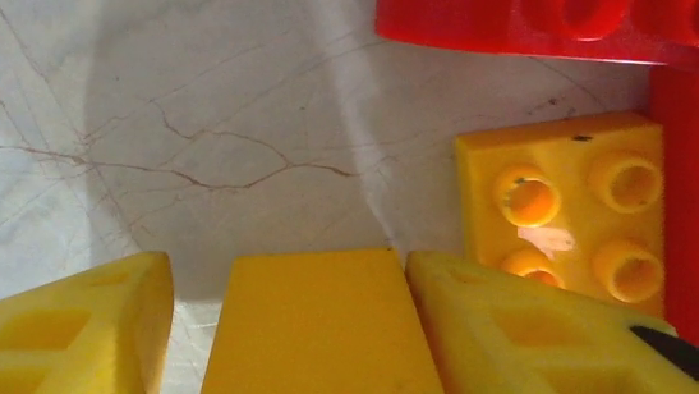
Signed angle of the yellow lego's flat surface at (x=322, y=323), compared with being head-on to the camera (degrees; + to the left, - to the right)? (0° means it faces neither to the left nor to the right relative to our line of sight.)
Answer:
2
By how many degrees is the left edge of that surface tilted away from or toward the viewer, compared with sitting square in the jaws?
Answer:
2 degrees away from the viewer.
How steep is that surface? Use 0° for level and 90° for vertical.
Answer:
87 degrees.
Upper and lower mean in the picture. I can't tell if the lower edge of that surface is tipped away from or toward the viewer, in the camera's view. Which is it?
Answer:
Toward the viewer.
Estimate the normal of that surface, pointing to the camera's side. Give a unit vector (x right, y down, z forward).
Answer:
(-0.02, -0.93, -0.36)
